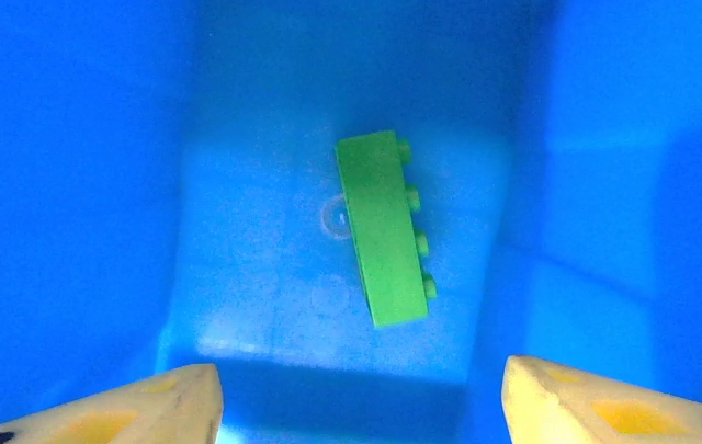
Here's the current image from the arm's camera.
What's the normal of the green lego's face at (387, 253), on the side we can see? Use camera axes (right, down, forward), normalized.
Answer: (0.04, 0.22, -0.97)
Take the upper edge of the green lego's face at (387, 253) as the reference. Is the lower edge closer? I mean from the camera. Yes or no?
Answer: No.
